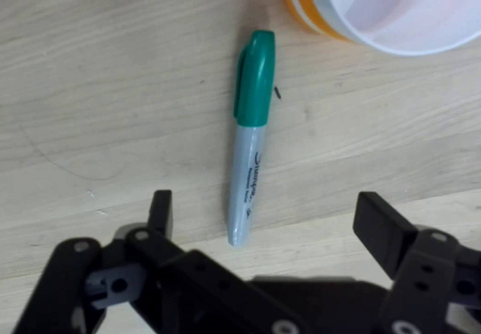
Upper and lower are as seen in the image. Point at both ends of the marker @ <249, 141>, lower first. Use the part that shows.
<237, 246> and <261, 30>
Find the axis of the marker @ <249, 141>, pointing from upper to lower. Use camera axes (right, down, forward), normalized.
x=-0.09, y=0.93, z=0.37
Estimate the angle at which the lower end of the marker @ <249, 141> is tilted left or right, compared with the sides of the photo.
left by 6°
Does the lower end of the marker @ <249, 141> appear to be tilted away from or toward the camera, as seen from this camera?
away from the camera
